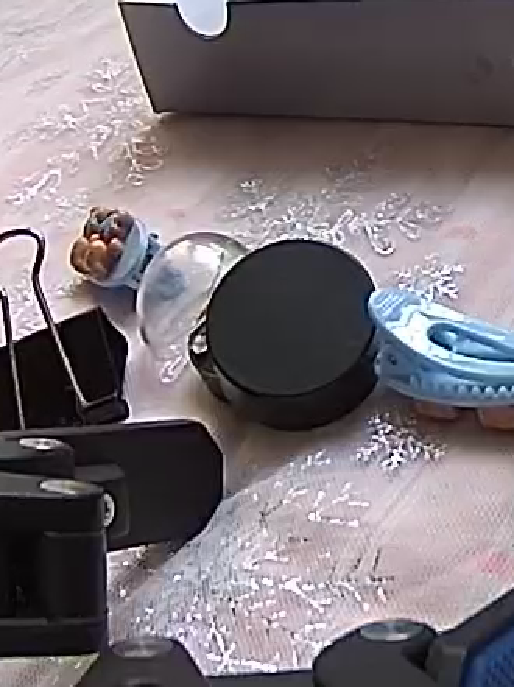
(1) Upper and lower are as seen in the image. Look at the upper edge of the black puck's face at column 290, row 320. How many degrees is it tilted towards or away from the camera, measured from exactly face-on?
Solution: Away from the camera by 33°.
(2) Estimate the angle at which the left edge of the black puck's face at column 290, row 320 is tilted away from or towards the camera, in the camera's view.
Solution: Away from the camera by 15°.
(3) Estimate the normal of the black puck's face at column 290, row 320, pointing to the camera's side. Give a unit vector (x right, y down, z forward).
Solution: (-0.24, -0.52, -0.82)
